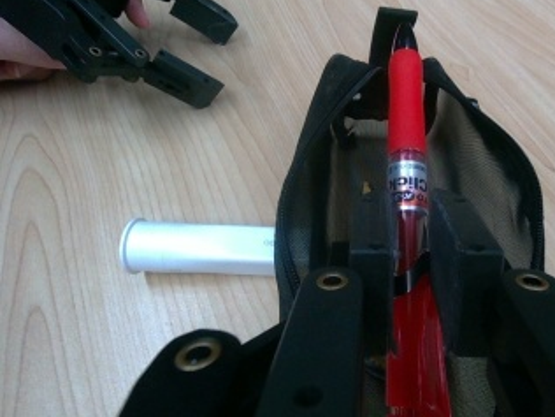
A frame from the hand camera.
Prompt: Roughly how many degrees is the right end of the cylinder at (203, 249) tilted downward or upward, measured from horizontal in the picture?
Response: downward by 2°

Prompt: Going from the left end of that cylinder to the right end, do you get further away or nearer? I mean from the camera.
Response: nearer

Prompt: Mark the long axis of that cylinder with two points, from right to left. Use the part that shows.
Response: (276, 251) and (119, 246)

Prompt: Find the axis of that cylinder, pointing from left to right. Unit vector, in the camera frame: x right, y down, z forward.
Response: x=0.99, y=0.04, z=-0.16

